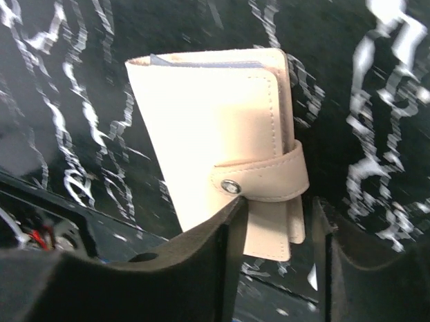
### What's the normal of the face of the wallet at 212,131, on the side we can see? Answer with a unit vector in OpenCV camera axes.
x=-0.43, y=0.50, z=-0.75

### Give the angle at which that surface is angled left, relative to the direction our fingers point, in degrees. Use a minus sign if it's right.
15

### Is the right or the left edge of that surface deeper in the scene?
Left

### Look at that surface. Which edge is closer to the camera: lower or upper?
Upper

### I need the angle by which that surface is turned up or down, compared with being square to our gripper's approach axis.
18 degrees up

